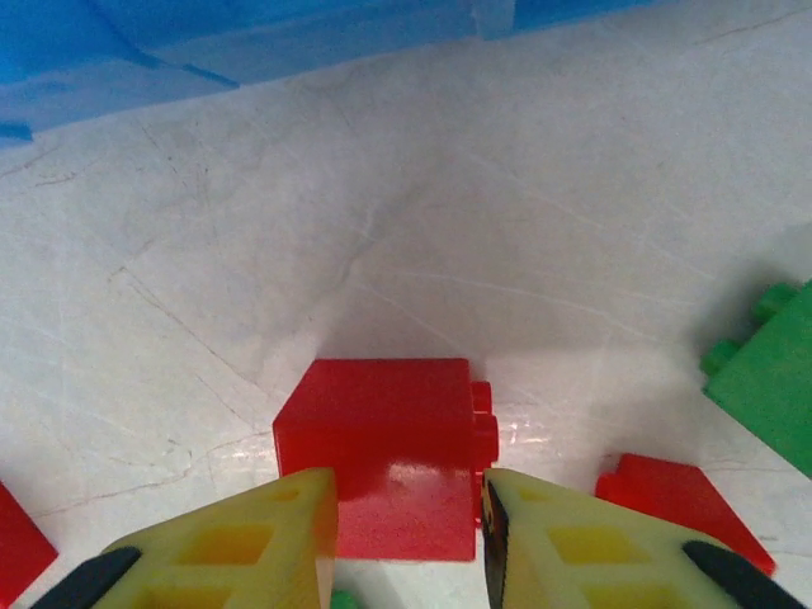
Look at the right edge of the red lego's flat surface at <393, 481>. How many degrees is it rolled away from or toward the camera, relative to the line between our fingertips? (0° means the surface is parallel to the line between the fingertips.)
Toward by 4 degrees.
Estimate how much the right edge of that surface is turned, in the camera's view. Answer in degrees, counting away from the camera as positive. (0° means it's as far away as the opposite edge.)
-6
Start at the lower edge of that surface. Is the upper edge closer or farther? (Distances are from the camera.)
Closer.
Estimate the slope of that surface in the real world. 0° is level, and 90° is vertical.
4 degrees.
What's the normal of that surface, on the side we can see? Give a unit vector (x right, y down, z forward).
(-0.07, 0.23, -0.97)
